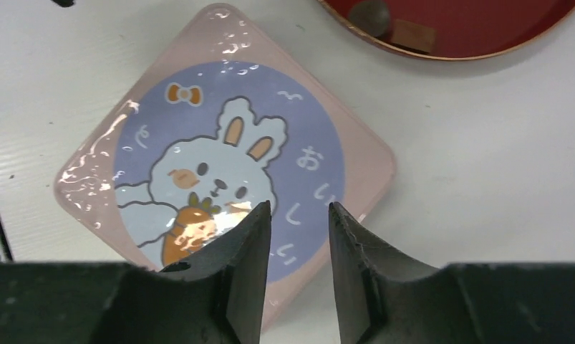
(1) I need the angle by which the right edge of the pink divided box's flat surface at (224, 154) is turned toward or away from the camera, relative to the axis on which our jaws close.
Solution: away by 4°
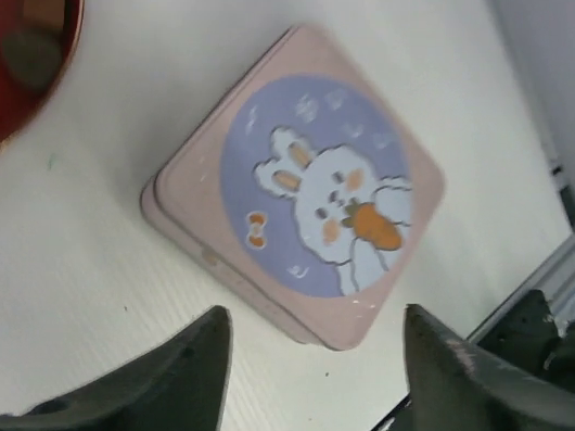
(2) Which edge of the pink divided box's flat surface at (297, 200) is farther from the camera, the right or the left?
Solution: right
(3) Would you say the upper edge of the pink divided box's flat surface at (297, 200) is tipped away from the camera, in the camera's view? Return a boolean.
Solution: true
